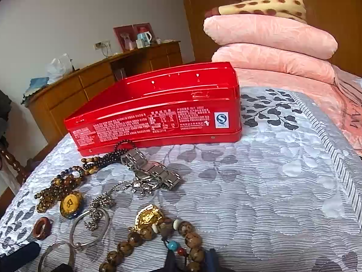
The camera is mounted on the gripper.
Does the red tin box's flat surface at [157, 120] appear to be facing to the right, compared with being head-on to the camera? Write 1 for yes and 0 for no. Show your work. Normal (right, down, forward): [-0.18, 0.49, -0.85]
Result: 0
